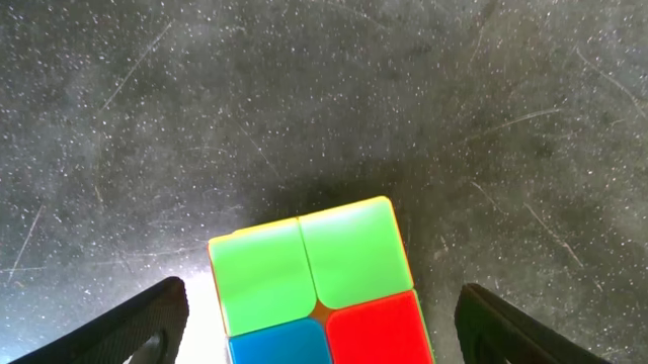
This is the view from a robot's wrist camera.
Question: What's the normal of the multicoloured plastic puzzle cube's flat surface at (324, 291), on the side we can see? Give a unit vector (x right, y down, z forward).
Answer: [0.03, -0.12, -0.99]

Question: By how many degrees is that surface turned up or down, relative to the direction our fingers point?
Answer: Up by 35°.

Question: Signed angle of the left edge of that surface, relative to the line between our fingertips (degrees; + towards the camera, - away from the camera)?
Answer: 2

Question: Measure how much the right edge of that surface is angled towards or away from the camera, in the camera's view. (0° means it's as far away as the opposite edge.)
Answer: Away by 2°.

